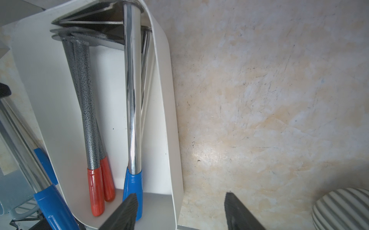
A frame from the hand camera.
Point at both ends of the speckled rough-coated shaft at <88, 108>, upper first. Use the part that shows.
<80, 40> and <95, 169>

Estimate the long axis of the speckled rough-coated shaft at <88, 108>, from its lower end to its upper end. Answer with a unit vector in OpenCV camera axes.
(0.06, -0.98, -0.20)

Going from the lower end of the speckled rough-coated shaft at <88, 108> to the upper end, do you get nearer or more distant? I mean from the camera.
nearer

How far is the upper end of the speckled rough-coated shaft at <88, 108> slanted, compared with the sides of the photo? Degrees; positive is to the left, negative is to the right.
7

